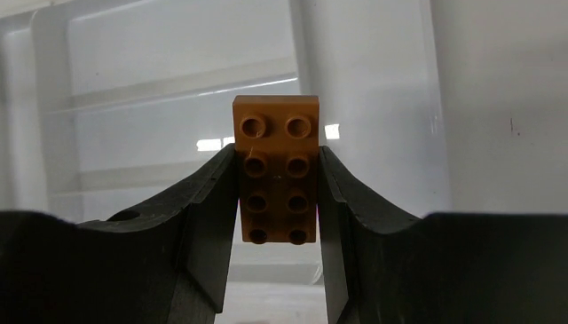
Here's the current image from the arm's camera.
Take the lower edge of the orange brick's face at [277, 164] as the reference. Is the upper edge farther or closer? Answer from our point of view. closer
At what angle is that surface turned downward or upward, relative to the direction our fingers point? 32 deg up
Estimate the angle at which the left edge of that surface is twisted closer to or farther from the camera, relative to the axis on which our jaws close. 1 deg farther
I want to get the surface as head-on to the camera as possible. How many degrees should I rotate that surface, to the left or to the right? turn it 4 deg right
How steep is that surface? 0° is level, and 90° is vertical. 23 deg
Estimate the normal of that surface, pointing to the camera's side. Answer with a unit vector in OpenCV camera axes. x=-0.05, y=0.44, z=-0.90
